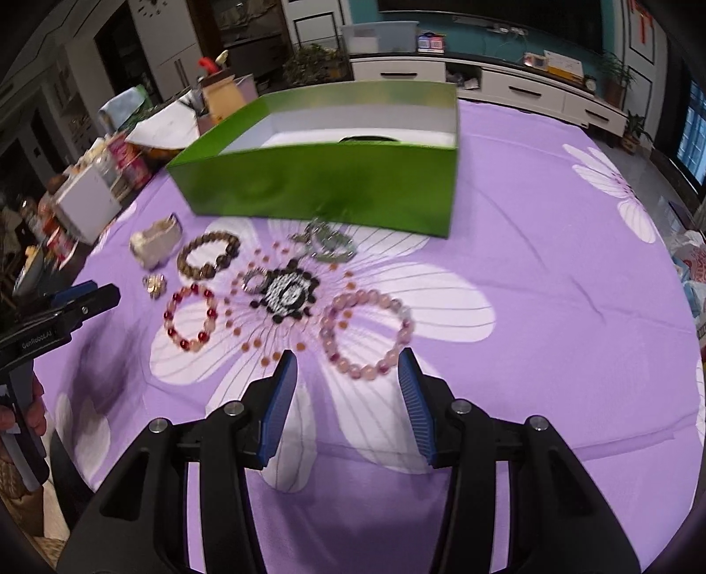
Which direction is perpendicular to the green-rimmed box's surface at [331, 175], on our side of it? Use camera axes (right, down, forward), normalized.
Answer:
[-0.30, 0.81, -0.51]
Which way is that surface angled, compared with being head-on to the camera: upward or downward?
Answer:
down
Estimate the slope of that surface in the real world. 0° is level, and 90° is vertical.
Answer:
89 degrees
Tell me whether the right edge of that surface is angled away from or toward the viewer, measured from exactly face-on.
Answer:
toward
